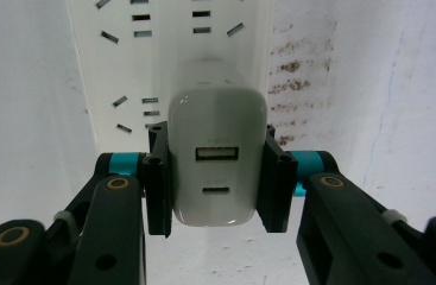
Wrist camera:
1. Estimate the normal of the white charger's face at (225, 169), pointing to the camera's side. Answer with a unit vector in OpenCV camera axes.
(0.13, 0.36, -0.92)
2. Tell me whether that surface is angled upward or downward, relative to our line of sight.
Downward.
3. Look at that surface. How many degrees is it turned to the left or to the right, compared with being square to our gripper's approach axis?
0 degrees.
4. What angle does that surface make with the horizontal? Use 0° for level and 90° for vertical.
4 degrees.
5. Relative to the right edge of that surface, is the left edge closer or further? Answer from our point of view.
Closer.
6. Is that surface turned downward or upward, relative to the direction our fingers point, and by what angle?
Downward by 3 degrees.
